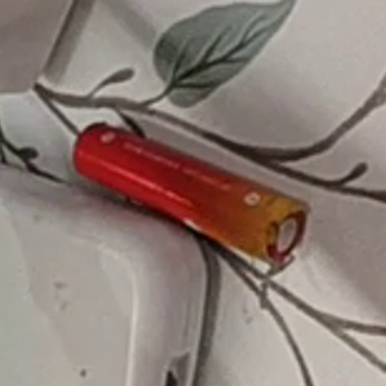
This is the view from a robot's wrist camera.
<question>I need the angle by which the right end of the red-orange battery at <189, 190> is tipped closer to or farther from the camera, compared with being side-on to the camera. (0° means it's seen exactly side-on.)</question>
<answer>Closer by 34 deg</answer>
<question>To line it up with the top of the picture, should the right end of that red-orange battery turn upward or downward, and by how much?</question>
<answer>Turn it up by 24 deg</answer>
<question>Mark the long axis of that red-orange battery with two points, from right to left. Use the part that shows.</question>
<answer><301, 240> and <76, 141></answer>
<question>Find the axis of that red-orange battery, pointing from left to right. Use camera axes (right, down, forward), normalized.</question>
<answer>x=0.77, y=0.34, z=-0.54</answer>
